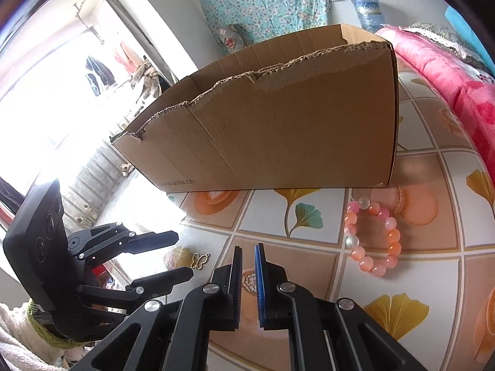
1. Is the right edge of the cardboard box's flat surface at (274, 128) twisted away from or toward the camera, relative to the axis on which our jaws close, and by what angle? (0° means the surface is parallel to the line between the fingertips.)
17 degrees toward the camera
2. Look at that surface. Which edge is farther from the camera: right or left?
The left edge
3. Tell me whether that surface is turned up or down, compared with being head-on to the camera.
Down
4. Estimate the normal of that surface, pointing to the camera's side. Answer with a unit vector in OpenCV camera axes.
x=-0.29, y=0.79, z=-0.54
